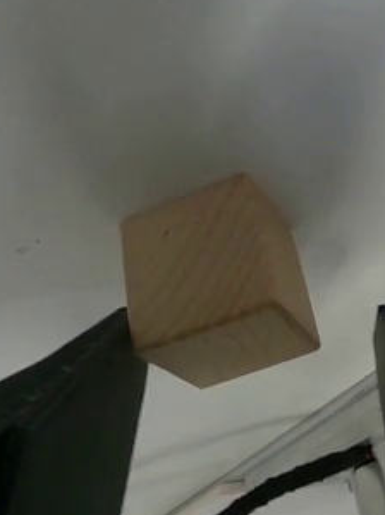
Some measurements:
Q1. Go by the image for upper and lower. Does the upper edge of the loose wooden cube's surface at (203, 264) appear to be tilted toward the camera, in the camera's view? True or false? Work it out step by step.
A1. Normal (right, down, forward): [-0.38, -0.39, -0.84]
Result: False.

